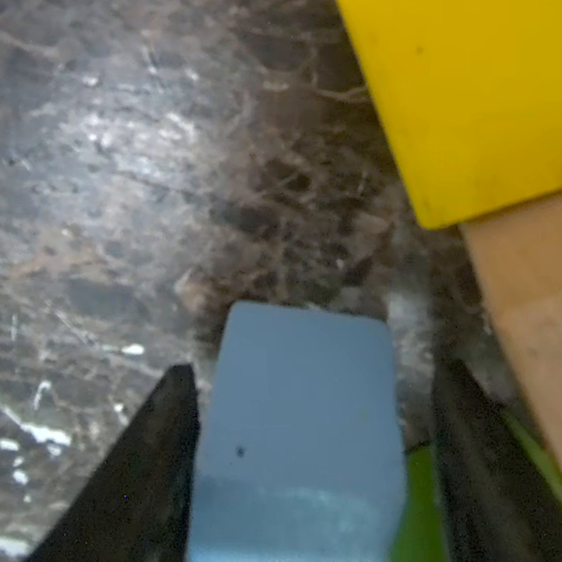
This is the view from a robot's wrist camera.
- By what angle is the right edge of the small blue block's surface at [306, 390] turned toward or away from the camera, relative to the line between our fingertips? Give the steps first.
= Normal (right, down, forward): x=0.09, y=-0.57, z=-0.82
Line between the fingertips: x=1.00, y=0.02, z=-0.06
Result: Away by 7 degrees
